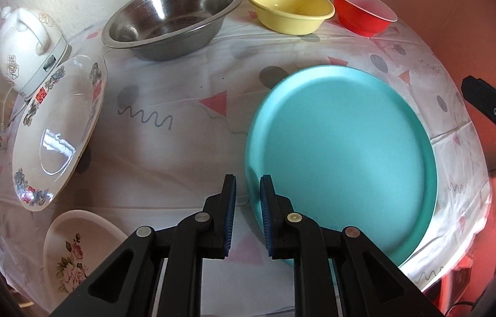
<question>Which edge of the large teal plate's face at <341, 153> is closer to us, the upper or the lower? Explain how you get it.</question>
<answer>Normal (right, down, forward): [0.02, -0.30, -0.95]
Result: The lower edge.</answer>
